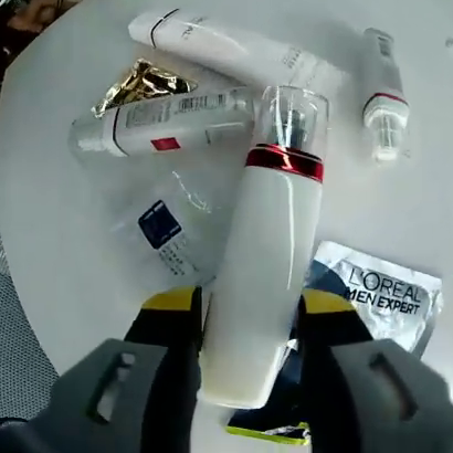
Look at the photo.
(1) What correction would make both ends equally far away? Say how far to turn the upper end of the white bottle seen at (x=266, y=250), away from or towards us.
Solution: 0 deg
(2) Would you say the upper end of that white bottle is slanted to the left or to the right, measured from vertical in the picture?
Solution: To the right
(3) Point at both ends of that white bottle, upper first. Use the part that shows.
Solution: (x=296, y=88) and (x=227, y=406)
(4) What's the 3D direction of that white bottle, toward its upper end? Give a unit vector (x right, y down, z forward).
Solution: [0.23, -0.97, 0.06]
